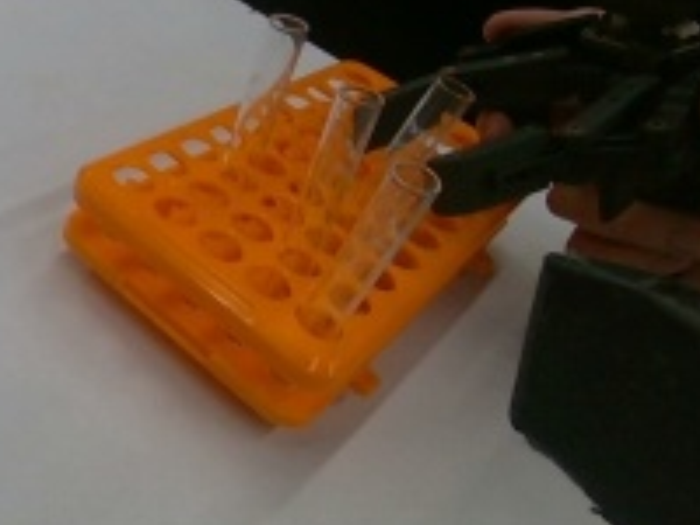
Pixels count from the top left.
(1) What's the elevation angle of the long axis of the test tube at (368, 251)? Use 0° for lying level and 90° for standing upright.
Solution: 82°
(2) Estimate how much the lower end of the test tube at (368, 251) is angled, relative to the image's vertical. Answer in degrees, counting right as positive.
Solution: -34
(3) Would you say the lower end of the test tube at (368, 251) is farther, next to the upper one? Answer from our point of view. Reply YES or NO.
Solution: YES
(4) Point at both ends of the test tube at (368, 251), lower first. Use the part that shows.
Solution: (312, 333) and (426, 165)
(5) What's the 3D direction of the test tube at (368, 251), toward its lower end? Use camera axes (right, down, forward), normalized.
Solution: x=-0.40, y=0.65, z=0.65
